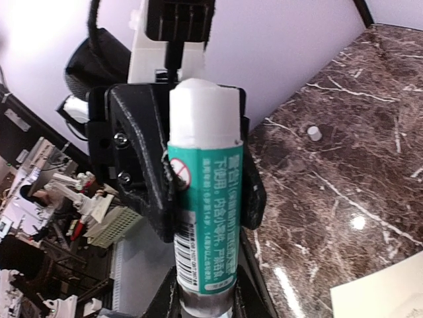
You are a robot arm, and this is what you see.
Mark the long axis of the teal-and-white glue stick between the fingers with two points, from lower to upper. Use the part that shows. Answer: x=207, y=317 and x=203, y=78
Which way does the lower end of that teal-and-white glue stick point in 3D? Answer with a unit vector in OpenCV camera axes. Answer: [0.01, 0.99, 0.16]
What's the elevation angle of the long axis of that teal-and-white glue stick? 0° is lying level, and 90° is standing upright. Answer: 42 degrees.
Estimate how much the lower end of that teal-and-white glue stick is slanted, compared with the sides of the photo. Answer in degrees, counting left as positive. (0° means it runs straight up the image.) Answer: -1
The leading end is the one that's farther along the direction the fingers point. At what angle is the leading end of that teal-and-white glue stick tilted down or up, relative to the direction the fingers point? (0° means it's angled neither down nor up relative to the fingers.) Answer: 74 degrees up.
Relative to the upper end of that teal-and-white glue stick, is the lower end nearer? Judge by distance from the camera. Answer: No.
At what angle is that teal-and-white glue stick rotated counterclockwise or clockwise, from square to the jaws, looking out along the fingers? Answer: 1 degree counterclockwise.
